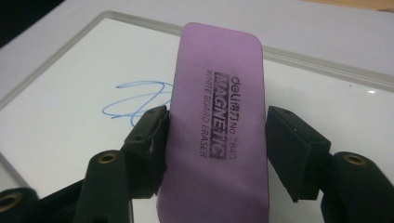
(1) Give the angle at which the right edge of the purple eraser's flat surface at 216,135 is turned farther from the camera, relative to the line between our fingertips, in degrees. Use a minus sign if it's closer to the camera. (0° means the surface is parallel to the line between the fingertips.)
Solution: 3
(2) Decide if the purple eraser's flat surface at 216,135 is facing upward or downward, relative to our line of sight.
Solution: Up
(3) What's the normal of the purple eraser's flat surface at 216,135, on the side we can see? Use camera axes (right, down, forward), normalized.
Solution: [0.06, -0.33, -0.94]
